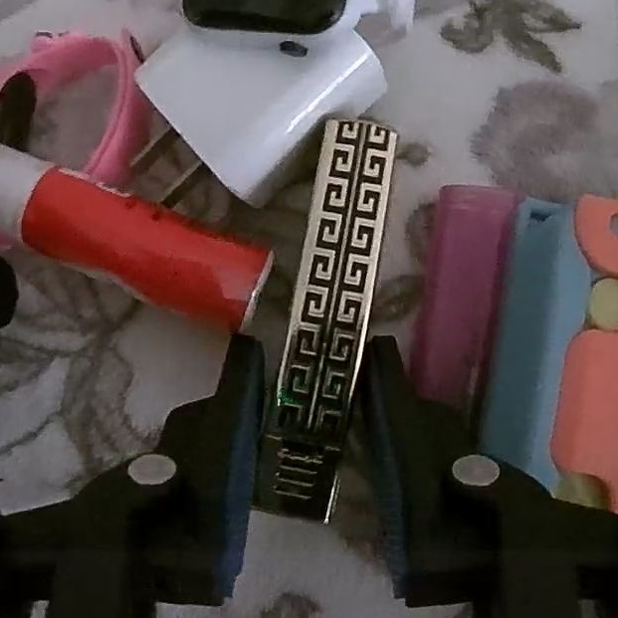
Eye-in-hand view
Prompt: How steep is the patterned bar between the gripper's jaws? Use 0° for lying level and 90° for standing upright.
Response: 9°.

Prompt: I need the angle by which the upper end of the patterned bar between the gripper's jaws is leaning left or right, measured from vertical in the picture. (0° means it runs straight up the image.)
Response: Right by 10°.

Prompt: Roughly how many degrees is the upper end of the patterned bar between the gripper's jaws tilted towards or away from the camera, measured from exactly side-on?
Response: Towards by 3°.

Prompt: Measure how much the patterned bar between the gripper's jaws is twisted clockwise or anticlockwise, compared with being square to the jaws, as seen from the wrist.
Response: Clockwise by 11°.

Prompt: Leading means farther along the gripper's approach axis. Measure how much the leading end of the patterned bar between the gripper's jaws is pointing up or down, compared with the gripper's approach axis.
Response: Up by 67°.

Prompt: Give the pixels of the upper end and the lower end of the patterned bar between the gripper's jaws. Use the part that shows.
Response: <361, 119> and <289, 515>

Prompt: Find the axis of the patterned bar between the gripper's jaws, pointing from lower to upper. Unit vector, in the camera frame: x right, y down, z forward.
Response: x=0.18, y=-0.98, z=-0.04

